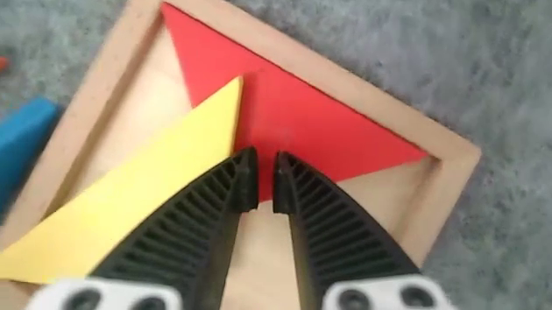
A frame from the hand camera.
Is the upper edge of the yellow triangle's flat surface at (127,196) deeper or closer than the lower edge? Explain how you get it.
Normal (right, down, forward): x=0.03, y=0.23, z=-0.97
Result: closer
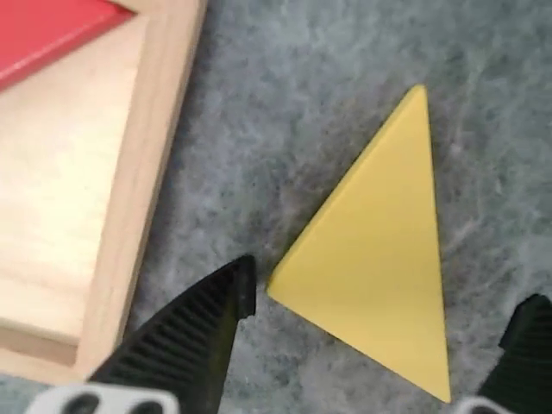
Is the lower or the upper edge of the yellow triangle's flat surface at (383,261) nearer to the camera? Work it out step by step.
Normal (right, down, forward): x=-0.03, y=0.34, z=-0.94
Result: the upper edge
